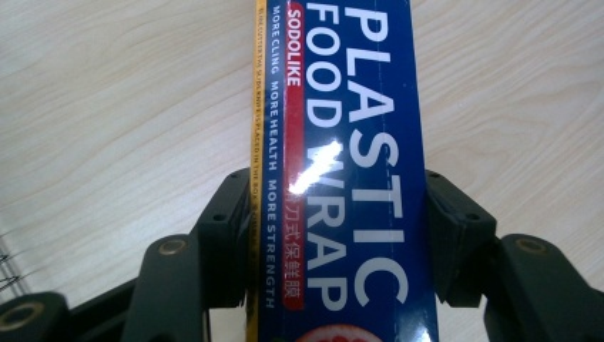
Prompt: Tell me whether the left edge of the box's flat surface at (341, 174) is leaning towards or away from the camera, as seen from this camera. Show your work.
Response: Normal (right, down, forward): [0.12, -0.23, -0.96]
Result: Towards.

